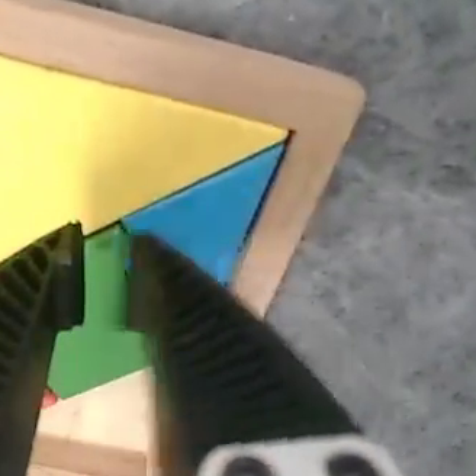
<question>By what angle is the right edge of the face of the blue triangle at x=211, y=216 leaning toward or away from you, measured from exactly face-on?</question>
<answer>11° away from me</answer>
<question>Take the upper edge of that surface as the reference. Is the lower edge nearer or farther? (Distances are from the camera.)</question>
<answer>farther</answer>
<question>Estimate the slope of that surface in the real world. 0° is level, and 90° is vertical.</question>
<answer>5°</answer>
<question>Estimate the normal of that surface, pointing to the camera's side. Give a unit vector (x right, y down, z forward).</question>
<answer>x=0.18, y=0.60, z=-0.78</answer>
